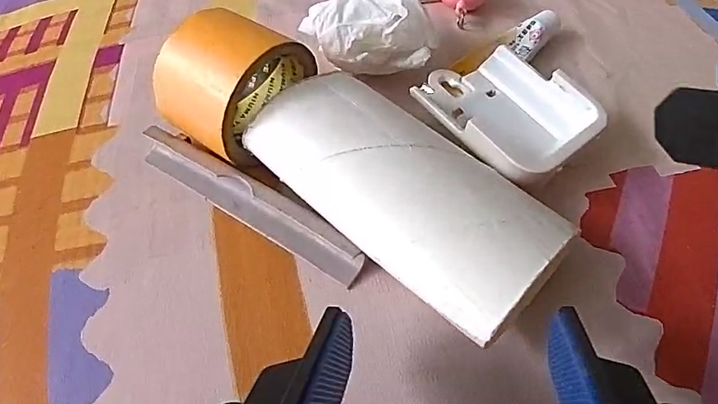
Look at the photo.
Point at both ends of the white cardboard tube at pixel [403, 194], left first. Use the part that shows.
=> [275, 89] and [533, 297]
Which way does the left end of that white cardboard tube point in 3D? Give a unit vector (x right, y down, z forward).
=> [-0.68, -0.58, 0.45]
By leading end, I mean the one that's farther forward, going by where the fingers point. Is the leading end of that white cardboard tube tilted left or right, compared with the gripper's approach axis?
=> Left.
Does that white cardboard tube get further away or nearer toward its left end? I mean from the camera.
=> Further away.
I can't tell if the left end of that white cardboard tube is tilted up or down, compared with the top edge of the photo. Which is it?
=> Up.
